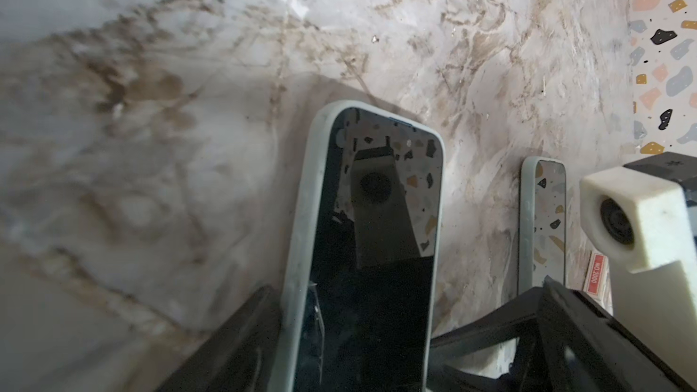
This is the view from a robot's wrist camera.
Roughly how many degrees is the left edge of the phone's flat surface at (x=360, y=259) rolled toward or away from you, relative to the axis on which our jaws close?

45° toward me

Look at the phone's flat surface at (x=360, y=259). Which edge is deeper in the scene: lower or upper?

the lower edge

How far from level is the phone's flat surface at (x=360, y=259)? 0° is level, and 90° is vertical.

2°

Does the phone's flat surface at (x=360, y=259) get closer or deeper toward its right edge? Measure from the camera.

deeper

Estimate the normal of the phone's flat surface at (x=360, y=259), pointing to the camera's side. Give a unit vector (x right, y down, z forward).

[0.56, 0.09, -0.82]

